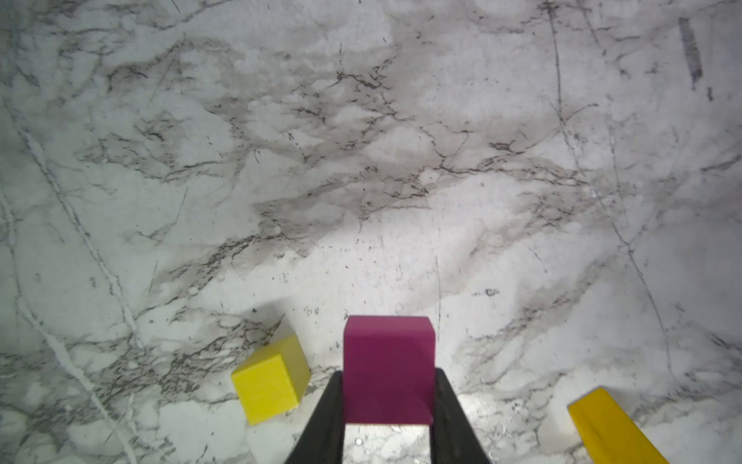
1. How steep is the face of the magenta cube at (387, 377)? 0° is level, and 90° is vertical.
2°
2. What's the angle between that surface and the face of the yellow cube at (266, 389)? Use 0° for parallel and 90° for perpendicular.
2°
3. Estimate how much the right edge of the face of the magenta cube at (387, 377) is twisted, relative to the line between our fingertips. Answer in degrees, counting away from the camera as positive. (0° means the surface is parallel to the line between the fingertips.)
0
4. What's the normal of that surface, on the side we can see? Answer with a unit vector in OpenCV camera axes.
(-0.03, 0.03, -1.00)
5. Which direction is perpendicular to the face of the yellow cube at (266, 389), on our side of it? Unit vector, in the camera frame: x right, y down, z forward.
(0.00, 0.02, -1.00)
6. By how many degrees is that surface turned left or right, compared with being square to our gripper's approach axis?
right by 1°
